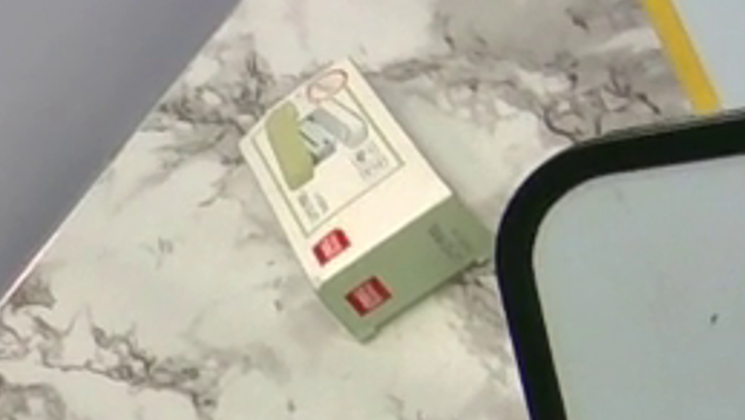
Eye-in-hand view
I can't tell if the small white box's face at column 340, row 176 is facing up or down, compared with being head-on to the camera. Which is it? Up.
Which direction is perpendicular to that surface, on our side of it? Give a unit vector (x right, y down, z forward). x=-0.50, y=-0.60, z=-0.62
